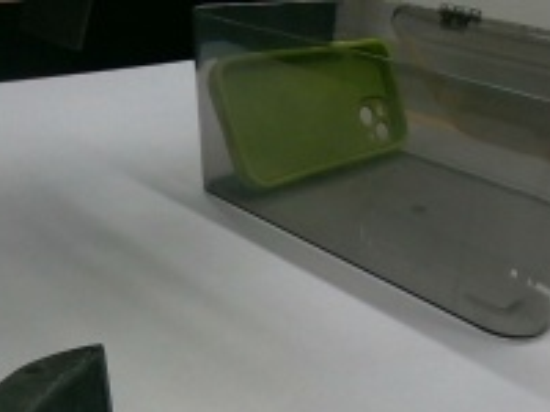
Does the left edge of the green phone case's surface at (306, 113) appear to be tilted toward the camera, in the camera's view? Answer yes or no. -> no
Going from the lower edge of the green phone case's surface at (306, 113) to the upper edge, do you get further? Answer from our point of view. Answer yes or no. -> no
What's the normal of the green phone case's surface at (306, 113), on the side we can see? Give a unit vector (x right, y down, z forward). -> [-0.75, 0.26, -0.61]
